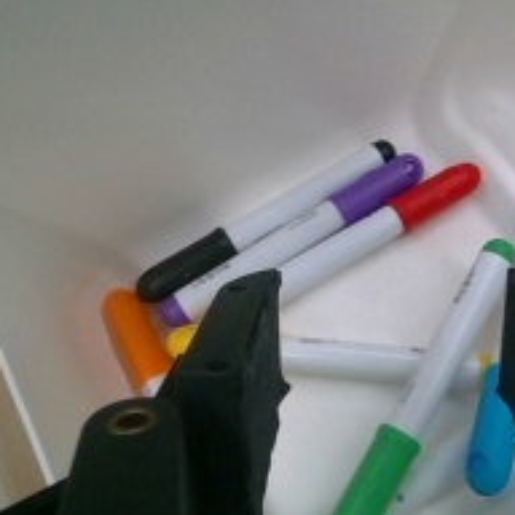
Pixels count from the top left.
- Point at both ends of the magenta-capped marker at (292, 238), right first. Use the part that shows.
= (421, 163) and (159, 313)
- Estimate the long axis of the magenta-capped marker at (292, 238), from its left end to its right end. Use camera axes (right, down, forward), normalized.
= [0.86, -0.50, 0.05]
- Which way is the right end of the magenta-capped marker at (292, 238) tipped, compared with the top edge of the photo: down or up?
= up
